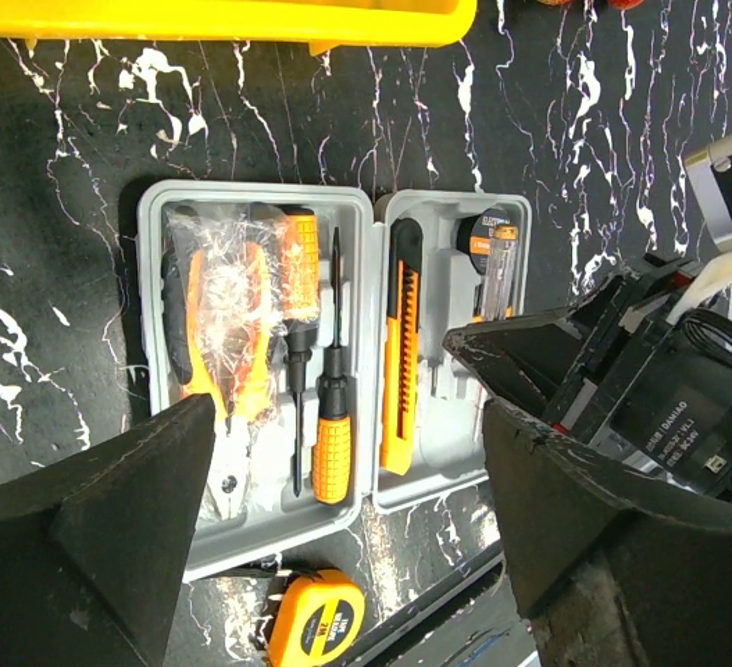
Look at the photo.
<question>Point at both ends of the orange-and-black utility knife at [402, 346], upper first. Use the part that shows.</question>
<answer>[406, 218] and [397, 474]</answer>
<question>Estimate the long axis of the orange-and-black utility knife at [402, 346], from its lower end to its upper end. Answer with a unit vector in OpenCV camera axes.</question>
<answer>(0.02, -0.98, -0.22)</answer>
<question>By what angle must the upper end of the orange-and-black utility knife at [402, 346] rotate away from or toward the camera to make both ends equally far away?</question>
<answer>Turn it 15 degrees away from the camera.</answer>
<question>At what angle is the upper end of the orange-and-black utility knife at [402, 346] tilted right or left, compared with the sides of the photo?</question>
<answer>2 degrees right.</answer>
